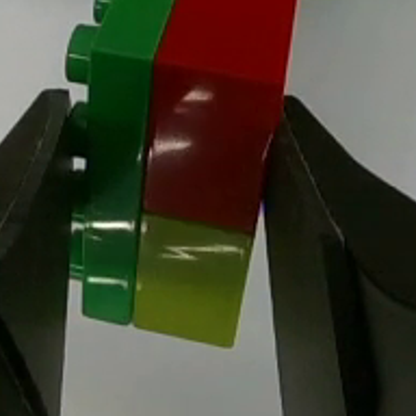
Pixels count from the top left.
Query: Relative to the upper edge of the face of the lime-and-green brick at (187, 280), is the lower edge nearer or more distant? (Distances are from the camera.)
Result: More distant.
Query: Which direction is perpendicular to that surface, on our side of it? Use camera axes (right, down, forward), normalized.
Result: [-0.08, 0.67, -0.74]
